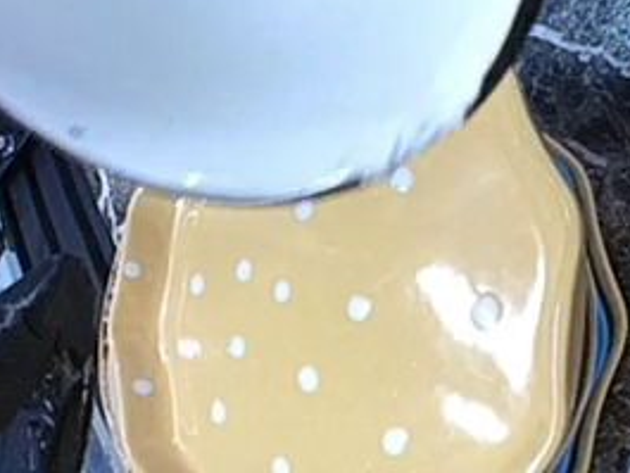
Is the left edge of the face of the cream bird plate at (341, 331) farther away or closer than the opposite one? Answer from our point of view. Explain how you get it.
Normal (right, down, forward): (-0.71, -0.15, -0.69)
Result: farther away

